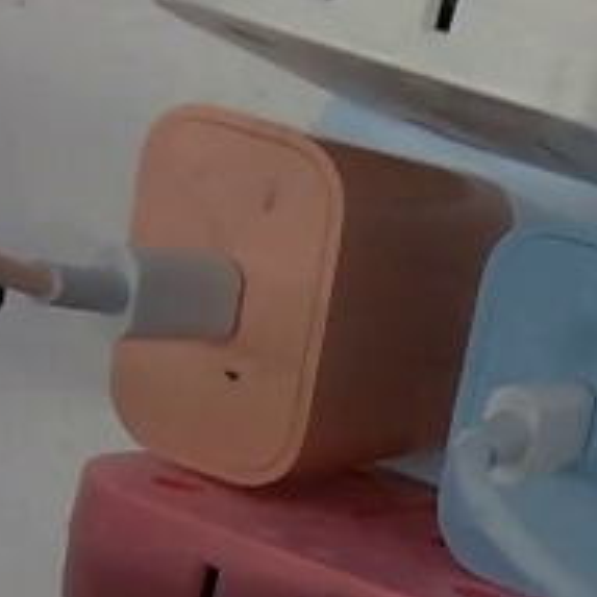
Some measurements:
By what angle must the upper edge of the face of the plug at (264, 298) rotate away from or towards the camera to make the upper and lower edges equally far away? 0 degrees
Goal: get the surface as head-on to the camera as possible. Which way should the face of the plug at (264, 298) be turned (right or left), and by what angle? turn it 33 degrees right
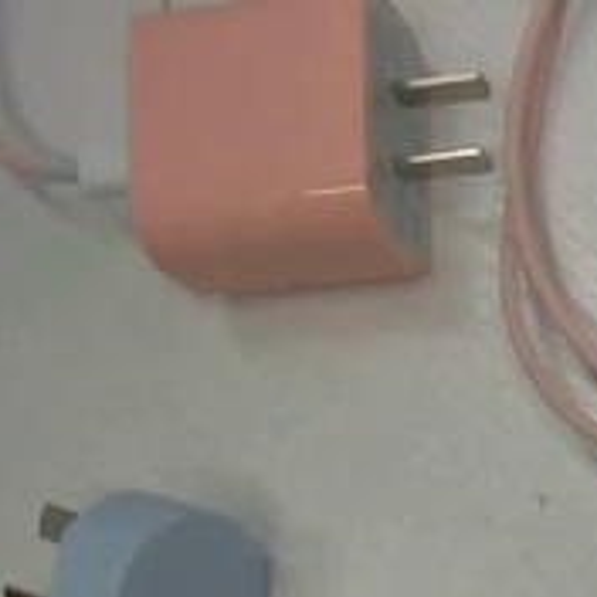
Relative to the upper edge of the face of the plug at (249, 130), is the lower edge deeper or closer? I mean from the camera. closer
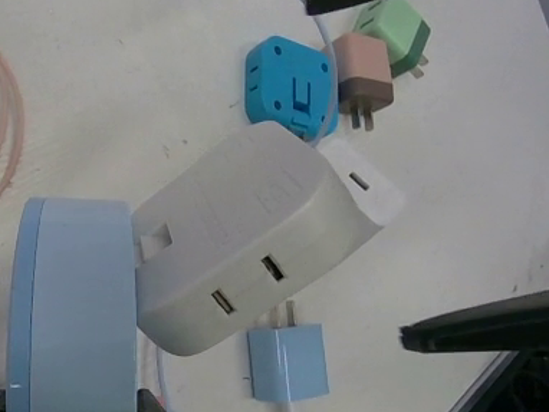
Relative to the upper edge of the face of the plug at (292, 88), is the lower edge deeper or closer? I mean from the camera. closer
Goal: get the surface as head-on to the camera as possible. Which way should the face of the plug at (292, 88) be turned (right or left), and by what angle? turn it 46 degrees left
